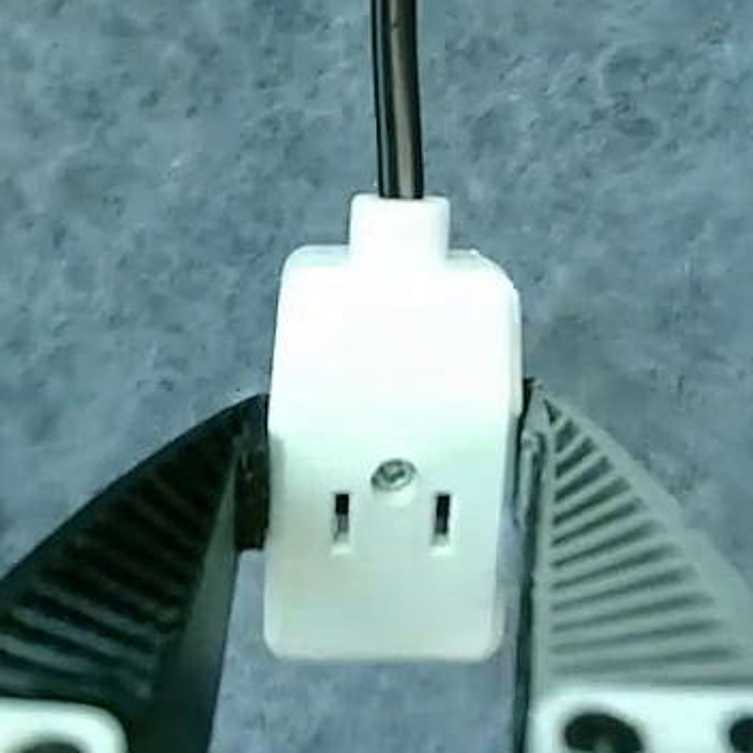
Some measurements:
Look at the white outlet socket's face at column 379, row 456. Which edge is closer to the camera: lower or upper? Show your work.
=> Normal (right, down, forward): (0.01, 0.17, -0.99)
Result: upper
